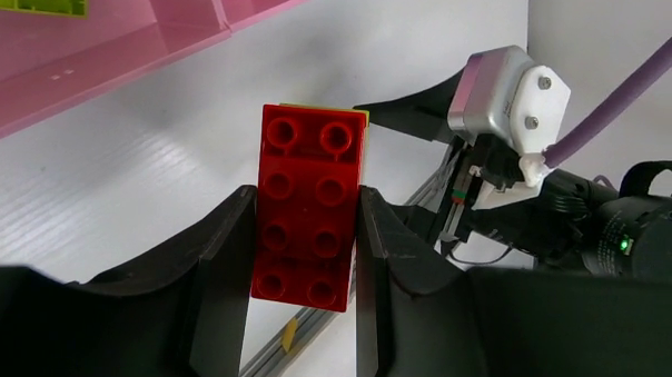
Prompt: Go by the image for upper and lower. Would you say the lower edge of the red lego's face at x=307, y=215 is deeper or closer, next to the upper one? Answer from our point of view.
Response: Deeper

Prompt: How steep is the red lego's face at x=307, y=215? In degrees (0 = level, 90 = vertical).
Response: 54 degrees

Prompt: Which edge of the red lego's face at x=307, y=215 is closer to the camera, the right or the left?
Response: The right edge

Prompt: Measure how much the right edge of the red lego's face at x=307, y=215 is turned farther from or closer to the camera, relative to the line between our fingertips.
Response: 6 degrees closer to the camera

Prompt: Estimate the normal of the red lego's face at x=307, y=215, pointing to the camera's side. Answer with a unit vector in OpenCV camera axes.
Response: (-0.07, 0.19, -0.98)

